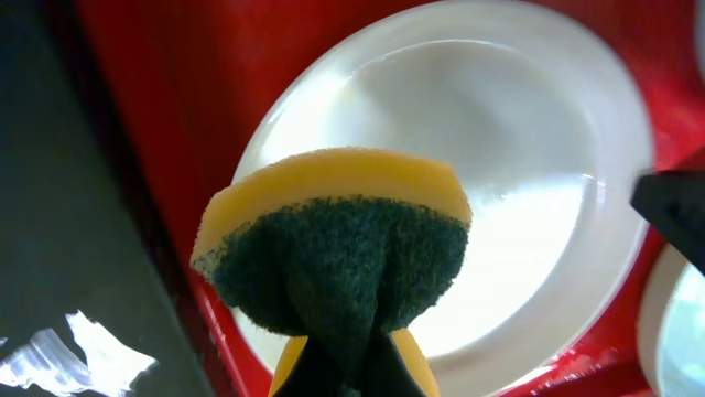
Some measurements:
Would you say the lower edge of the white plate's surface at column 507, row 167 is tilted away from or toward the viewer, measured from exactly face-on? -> Away
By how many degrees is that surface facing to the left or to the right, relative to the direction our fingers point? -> 12° right
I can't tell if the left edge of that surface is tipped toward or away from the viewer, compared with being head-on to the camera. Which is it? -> Toward
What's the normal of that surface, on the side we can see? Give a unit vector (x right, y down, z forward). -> [0.20, 0.32, -0.93]
